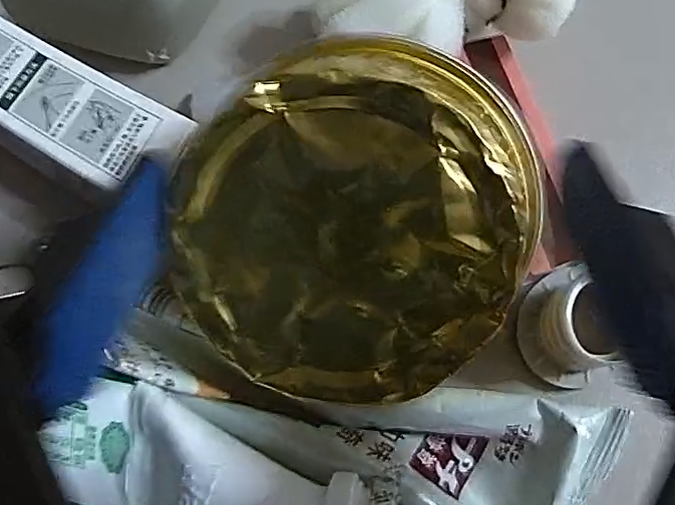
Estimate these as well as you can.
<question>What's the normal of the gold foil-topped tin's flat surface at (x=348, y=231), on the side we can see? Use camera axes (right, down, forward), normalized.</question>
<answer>[-0.18, 0.29, -0.94]</answer>
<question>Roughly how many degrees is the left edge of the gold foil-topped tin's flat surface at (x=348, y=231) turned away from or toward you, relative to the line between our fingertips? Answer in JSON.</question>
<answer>{"direction": "away", "degrees": 8}</answer>
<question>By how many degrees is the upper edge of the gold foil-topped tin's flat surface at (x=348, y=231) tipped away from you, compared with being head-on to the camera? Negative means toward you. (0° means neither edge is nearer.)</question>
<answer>-15</answer>
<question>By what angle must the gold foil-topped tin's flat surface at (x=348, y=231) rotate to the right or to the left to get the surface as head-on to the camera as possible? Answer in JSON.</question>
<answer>{"turn": "right", "degrees": 9}</answer>
